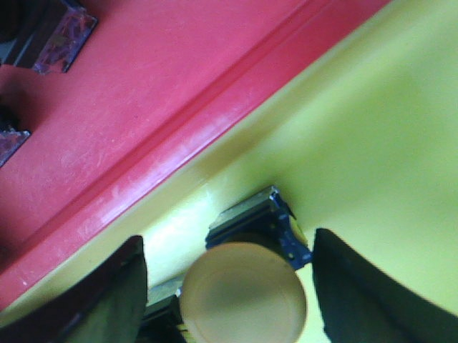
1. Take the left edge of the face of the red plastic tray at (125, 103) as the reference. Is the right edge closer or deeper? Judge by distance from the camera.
Closer.
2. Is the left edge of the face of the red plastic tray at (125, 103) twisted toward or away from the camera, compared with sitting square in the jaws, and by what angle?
Away from the camera by 10°.
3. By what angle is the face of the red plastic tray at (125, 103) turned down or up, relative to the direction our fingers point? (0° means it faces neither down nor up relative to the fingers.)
Up by 12°.
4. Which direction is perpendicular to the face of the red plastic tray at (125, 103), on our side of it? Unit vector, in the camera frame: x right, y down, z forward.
x=-0.17, y=0.18, z=-0.97
